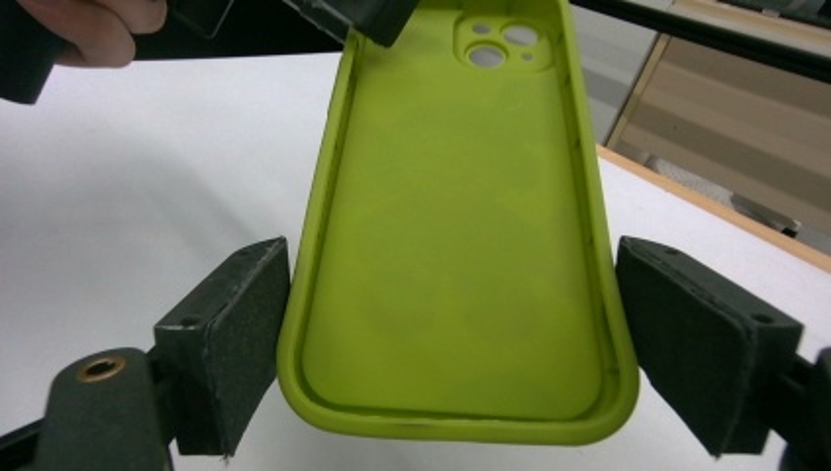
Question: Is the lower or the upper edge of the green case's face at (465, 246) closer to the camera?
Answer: lower

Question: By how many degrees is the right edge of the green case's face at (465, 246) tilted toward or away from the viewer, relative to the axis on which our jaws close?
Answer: toward by 2 degrees

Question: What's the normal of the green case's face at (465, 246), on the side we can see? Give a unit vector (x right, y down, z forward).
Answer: [-0.03, -0.52, -0.86]

